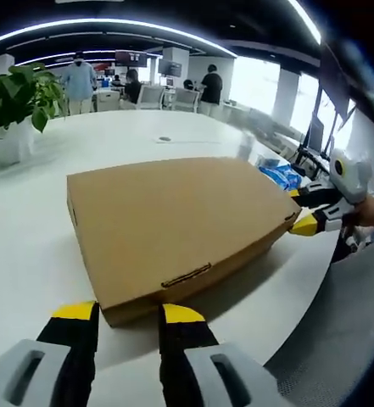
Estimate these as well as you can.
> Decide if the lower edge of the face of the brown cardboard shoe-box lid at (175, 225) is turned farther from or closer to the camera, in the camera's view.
Closer
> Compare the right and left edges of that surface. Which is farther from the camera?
Right
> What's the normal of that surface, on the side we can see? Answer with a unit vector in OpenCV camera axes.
(0.24, -0.76, -0.61)
